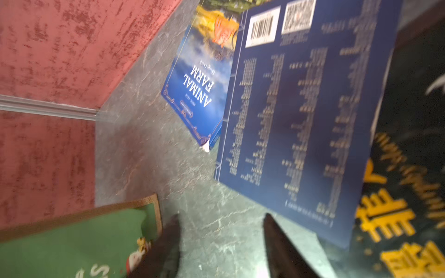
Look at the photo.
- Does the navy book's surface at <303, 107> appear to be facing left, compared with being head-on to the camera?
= yep
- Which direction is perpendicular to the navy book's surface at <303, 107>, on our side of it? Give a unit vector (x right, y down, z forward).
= [-0.66, -0.07, -0.75]
